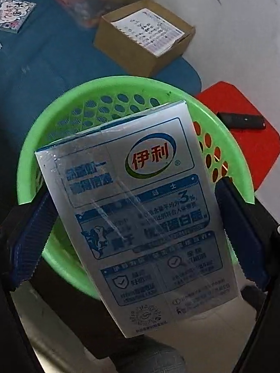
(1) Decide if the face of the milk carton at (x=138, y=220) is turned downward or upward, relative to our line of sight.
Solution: down
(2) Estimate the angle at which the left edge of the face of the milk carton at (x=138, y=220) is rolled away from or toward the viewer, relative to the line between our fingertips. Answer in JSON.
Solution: {"direction": "toward", "degrees": 7}
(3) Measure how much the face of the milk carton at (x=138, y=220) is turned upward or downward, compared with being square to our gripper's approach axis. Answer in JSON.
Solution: {"direction": "up", "degrees": 19}
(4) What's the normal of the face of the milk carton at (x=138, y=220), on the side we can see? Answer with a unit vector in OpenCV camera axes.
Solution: (0.14, 0.22, -0.97)
